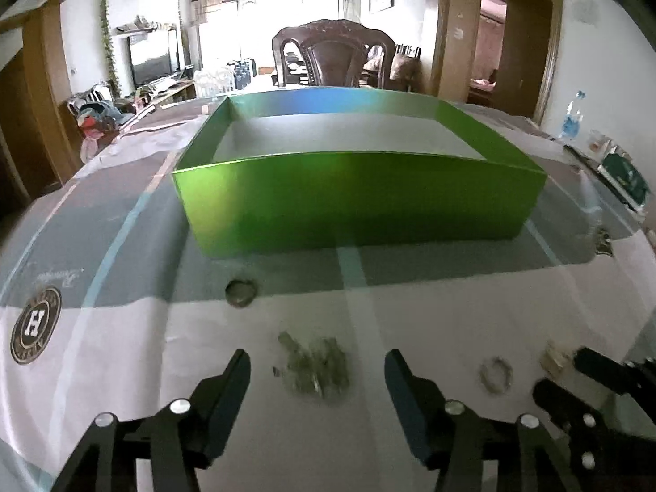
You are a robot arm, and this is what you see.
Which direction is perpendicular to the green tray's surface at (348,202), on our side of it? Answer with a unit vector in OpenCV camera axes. [0.15, 0.68, -0.71]
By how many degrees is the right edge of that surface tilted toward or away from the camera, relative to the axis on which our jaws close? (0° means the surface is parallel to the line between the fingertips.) 7 deg away from the camera
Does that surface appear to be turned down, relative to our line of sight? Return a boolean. True
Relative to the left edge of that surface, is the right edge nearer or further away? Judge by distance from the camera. Further away
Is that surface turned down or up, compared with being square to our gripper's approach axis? Down
